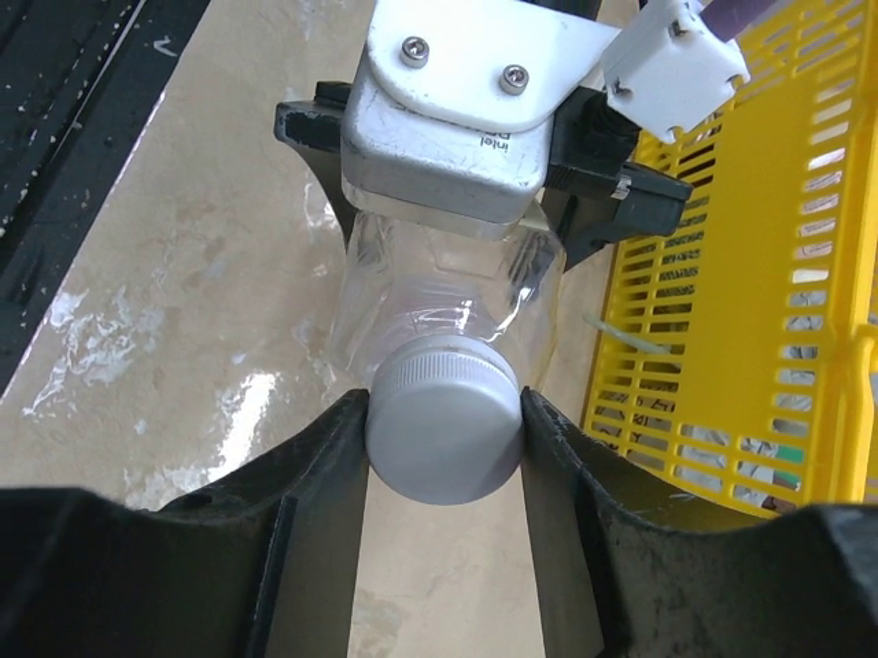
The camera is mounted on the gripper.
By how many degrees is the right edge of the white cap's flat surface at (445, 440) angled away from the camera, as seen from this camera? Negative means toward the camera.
3
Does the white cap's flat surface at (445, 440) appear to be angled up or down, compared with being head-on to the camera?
down
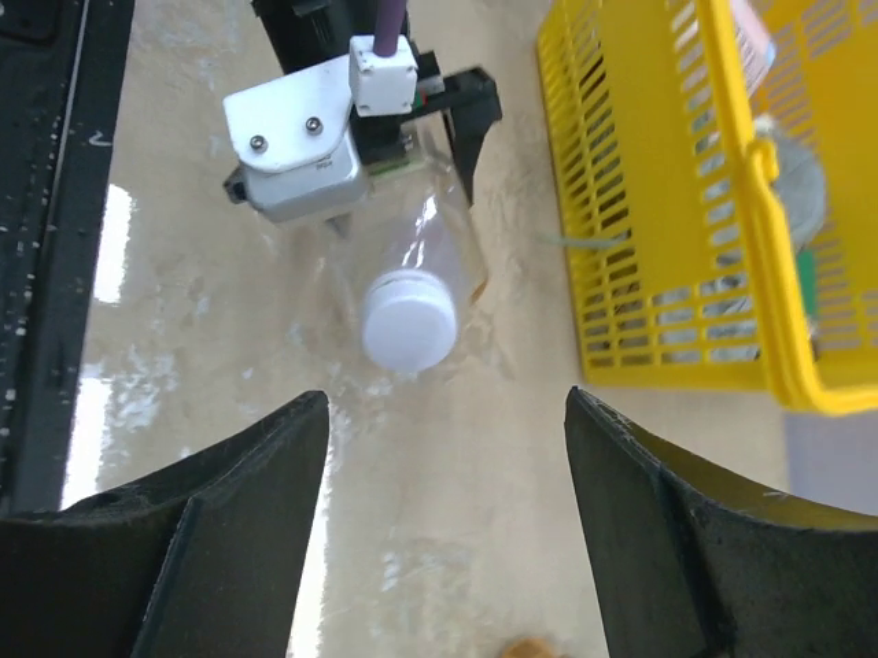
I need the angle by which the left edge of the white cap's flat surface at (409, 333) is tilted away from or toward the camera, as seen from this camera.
toward the camera by 4 degrees
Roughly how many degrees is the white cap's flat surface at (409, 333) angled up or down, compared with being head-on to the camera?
down by 35 degrees
